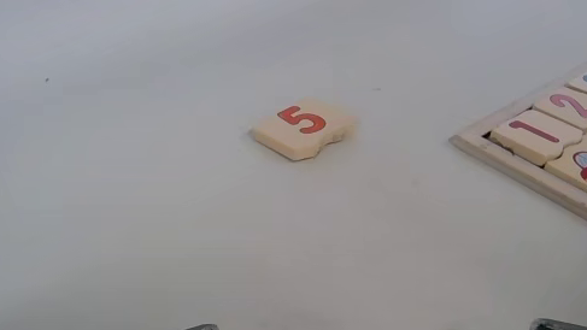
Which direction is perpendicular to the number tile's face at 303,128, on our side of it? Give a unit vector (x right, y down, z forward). [0.04, -0.81, -0.59]
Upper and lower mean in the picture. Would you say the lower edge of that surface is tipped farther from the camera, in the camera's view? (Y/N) N
